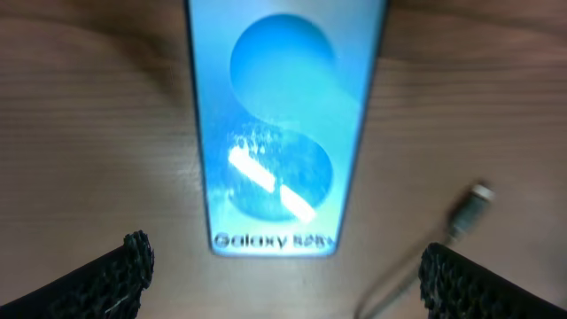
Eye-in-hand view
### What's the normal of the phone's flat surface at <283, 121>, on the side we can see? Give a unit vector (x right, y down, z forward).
[0.05, 0.51, -0.86]

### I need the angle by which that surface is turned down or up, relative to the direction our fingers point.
5 degrees down

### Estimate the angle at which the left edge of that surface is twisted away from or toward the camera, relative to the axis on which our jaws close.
3 degrees toward the camera

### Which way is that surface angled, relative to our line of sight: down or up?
down

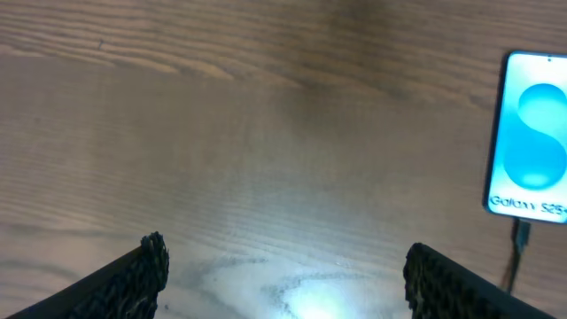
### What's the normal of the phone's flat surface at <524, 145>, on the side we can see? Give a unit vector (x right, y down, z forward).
[-0.12, -0.01, -0.99]

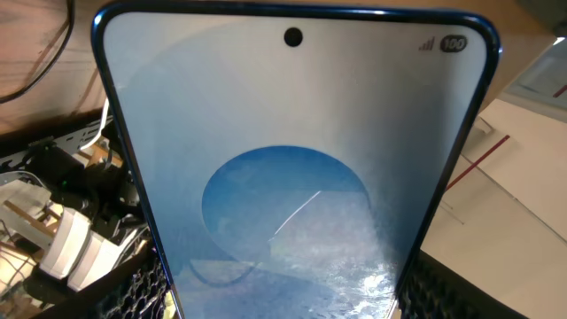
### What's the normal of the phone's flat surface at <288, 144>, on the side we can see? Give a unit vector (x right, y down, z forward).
[-0.04, 0.45, -0.89]

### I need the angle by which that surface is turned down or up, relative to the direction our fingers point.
1 degree down

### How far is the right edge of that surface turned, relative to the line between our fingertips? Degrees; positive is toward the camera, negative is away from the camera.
2

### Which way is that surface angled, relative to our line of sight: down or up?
down

